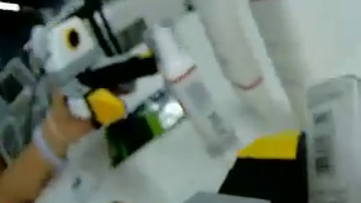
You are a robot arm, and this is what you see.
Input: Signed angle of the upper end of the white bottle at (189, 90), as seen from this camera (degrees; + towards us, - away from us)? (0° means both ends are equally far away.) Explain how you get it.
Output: Ends: upper (157, 25); lower (228, 151)
Axis, lower to upper (right, down, forward): [-0.48, -0.80, -0.37]
Result: 22
